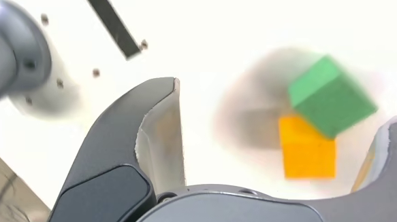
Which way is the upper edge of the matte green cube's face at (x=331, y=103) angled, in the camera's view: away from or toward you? Toward.
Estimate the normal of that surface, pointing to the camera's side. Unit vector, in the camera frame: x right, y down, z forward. [-0.19, 0.51, -0.84]
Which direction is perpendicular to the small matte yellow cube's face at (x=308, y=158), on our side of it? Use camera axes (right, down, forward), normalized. [-0.19, 0.50, -0.85]
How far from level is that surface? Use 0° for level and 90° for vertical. 1 deg.
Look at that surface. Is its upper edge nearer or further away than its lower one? Nearer.
